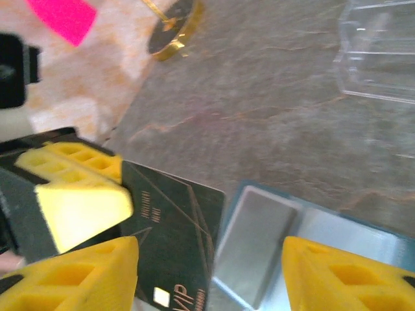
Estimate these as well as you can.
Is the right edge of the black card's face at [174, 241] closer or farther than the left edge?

closer

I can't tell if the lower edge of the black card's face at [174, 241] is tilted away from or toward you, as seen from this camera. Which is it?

away

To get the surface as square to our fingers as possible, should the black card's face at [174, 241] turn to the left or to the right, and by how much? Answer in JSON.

{"turn": "right", "degrees": 23}

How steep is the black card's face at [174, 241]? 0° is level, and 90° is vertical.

44 degrees

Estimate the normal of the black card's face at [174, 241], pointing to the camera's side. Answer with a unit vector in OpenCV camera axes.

(-0.39, 0.28, -0.88)

